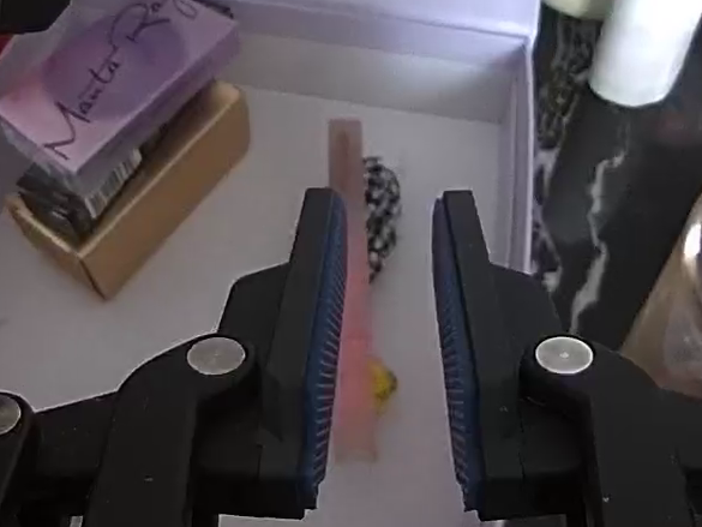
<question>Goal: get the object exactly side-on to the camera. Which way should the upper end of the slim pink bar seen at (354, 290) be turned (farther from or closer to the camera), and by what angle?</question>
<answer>turn it closer to the camera by 27 degrees</answer>
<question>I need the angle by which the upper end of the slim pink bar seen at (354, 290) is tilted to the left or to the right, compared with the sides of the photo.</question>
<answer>left by 1 degree</answer>
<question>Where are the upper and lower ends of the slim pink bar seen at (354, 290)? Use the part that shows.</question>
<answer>(352, 119) and (359, 460)</answer>
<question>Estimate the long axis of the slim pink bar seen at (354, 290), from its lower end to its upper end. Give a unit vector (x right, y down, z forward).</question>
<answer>[-0.01, -0.88, 0.47]</answer>
